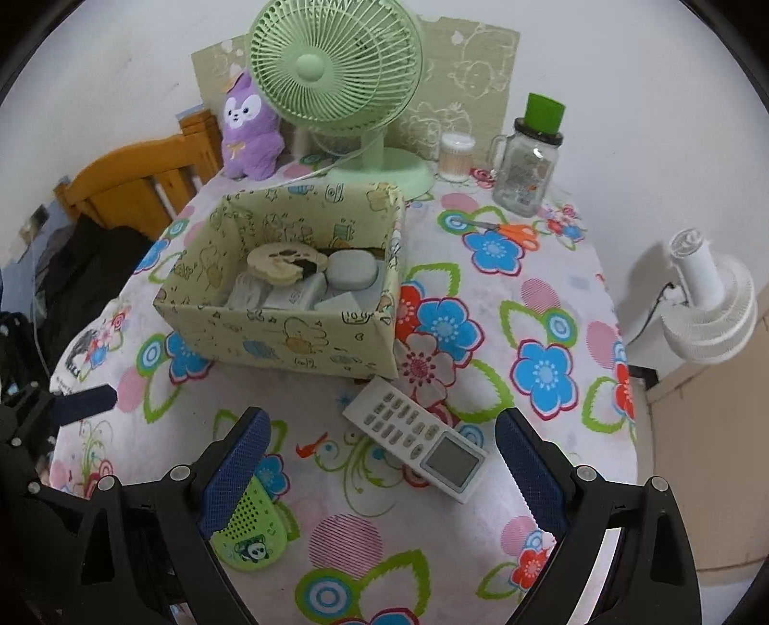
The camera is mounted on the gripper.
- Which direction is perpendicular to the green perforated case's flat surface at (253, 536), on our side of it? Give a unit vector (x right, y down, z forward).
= x=-0.01, y=-0.56, z=-0.83
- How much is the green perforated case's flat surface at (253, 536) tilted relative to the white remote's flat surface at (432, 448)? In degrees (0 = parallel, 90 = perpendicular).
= 1 deg.
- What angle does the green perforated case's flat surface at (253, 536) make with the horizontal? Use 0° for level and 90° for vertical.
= 1 deg.
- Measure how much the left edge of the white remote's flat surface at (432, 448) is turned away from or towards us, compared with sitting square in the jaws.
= 1 deg away.
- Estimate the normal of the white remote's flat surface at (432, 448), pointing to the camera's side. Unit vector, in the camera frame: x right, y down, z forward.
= x=-0.01, y=-0.56, z=-0.83
